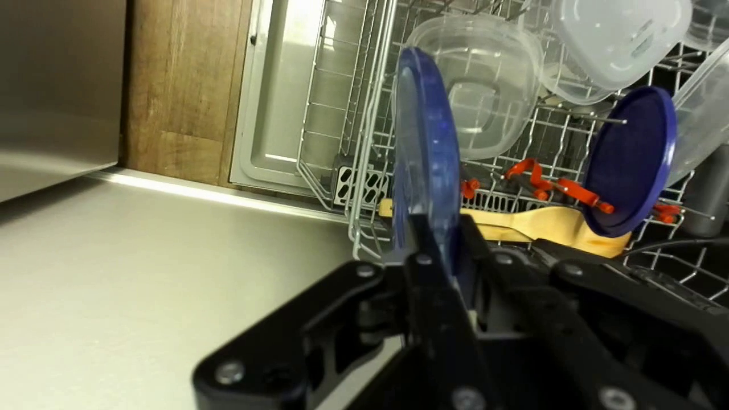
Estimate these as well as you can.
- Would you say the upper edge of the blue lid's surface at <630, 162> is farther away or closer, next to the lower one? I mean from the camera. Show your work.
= Normal (right, down, forward): x=-0.97, y=-0.22, z=0.10
Result: farther away
